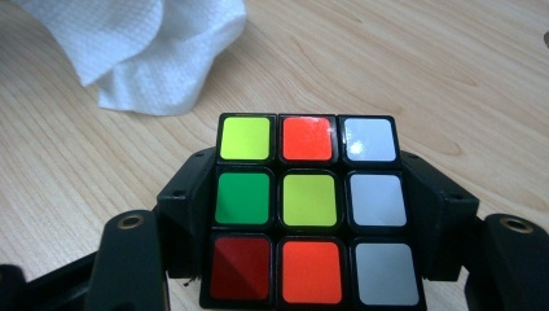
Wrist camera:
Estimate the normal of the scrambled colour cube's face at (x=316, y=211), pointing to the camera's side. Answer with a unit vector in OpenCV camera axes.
[-0.02, -0.42, -0.91]
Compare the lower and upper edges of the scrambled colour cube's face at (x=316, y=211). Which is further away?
The upper edge
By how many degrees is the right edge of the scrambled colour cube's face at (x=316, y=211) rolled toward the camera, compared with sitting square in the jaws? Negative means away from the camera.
2
